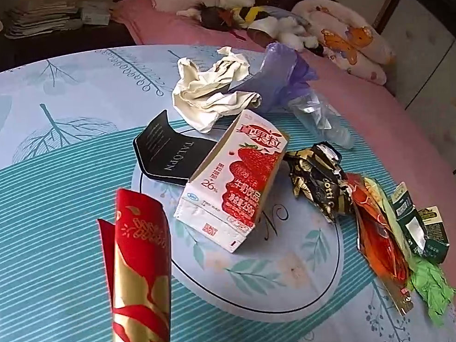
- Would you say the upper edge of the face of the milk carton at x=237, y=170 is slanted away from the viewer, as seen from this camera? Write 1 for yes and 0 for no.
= 1
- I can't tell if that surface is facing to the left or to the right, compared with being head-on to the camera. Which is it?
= to the right
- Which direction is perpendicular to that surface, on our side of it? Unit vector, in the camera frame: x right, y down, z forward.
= [0.38, -0.66, -0.64]
